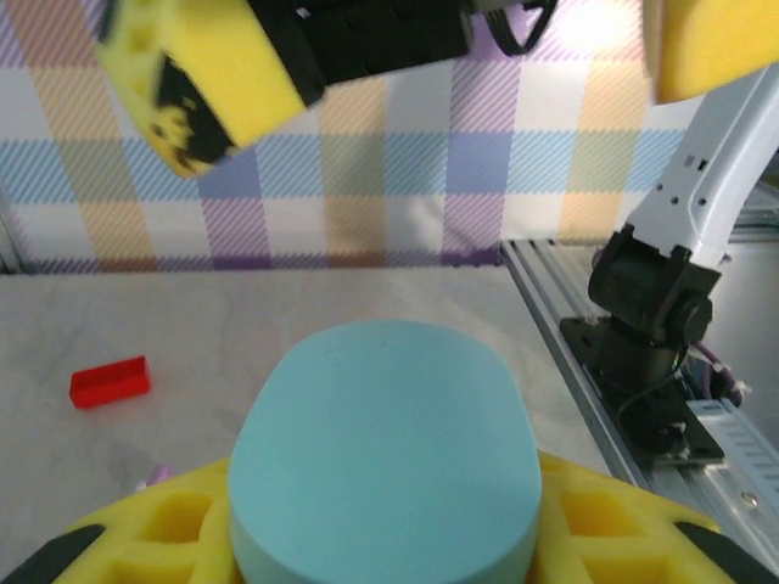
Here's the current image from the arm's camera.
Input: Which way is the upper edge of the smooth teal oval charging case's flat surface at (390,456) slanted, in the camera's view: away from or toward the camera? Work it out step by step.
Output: Normal (right, down, forward): [0.04, -0.87, -0.49]
Result: Away.
